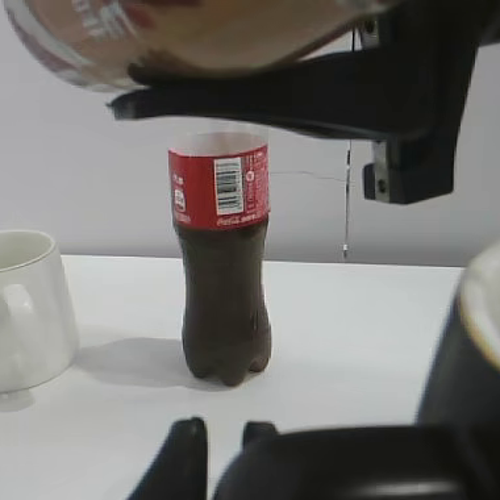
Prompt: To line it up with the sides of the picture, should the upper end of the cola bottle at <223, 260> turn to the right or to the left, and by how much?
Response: Turn it to the right by 3°.

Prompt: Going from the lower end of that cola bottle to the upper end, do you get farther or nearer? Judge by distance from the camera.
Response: Nearer.

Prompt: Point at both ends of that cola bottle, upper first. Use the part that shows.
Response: <217, 132> and <229, 385>

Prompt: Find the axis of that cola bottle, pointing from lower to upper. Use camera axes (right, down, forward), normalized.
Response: [-0.03, -0.93, -0.38]

